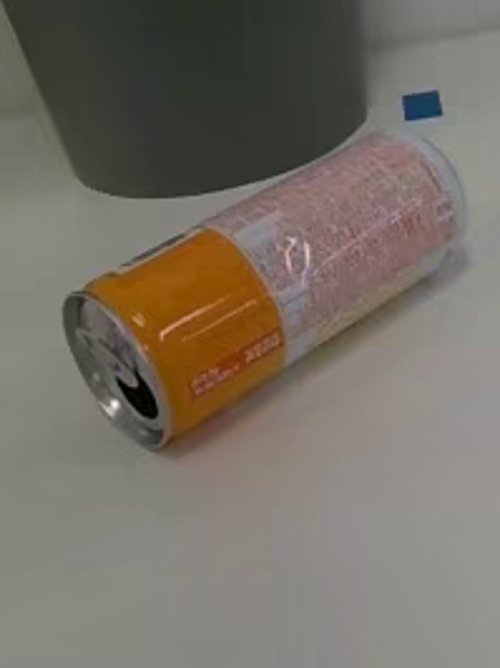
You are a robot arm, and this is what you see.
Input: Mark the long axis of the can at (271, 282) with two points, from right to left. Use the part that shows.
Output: (453, 169) and (91, 393)
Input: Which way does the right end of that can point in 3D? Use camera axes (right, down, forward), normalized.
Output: (0.75, -0.48, 0.45)
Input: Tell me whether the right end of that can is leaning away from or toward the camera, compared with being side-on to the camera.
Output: Away from the camera.
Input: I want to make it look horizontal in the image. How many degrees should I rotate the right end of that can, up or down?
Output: Turn it 32° down.
